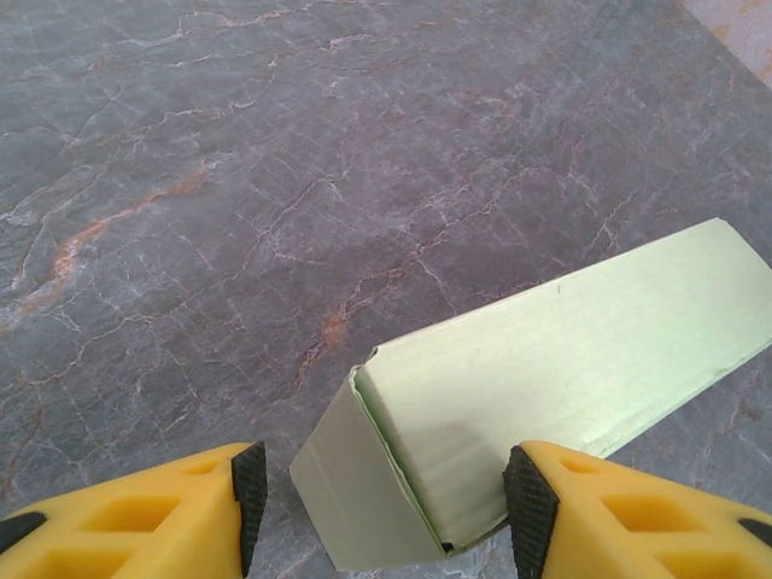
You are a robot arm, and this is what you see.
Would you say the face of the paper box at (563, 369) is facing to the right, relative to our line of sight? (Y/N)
Y
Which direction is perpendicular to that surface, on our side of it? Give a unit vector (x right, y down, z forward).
x=0.30, y=-0.46, z=-0.83
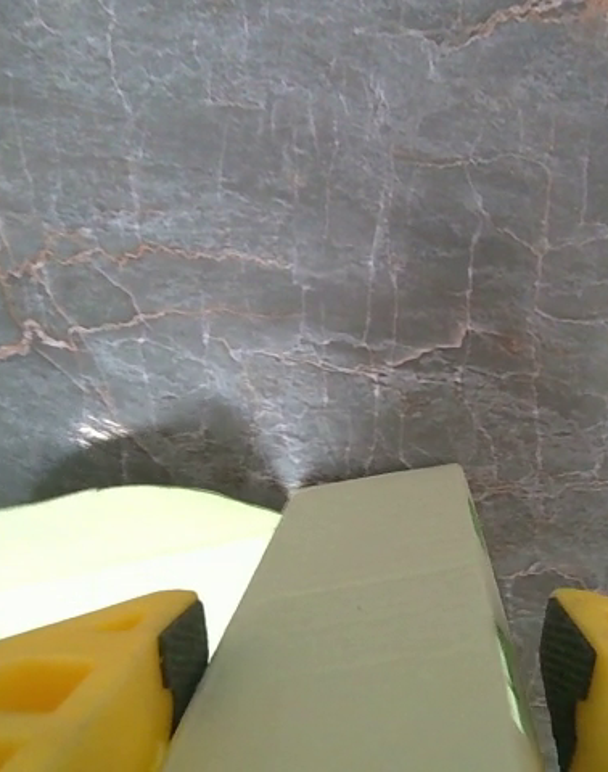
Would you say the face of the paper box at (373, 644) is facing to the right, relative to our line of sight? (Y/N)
N
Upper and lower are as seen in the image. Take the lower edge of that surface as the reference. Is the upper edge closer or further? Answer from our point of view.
further
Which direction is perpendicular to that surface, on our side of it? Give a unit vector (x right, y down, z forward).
x=-0.20, y=-0.97, z=-0.15
